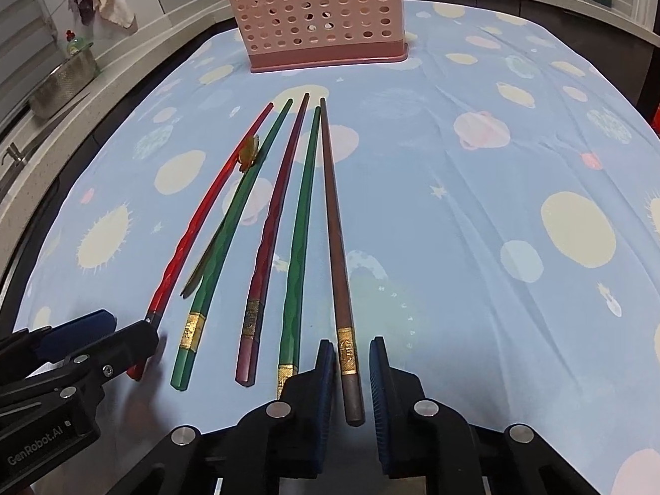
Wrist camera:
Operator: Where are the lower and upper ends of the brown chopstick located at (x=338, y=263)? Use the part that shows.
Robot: (x=355, y=426) and (x=323, y=99)
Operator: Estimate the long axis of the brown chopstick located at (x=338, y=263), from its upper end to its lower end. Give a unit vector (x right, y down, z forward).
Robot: x=0.07, y=0.81, z=-0.58
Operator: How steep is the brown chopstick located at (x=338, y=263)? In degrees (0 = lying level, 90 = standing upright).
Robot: 0 degrees
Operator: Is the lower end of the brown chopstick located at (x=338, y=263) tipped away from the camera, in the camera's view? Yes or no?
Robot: no
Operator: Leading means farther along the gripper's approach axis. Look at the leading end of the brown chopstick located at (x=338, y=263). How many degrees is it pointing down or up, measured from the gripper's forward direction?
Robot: up by 44 degrees
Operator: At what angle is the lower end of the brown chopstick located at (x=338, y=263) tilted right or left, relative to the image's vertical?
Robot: right by 6 degrees
